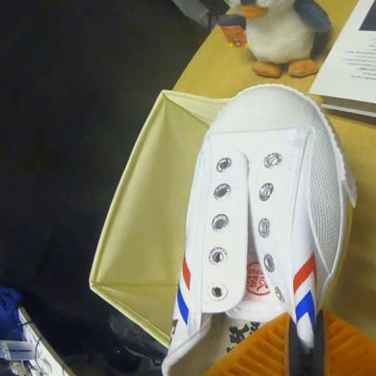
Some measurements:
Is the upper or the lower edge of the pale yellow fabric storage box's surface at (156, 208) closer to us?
upper

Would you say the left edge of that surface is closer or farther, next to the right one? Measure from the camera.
closer

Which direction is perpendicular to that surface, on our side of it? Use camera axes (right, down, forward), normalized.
[0.67, 0.17, -0.72]

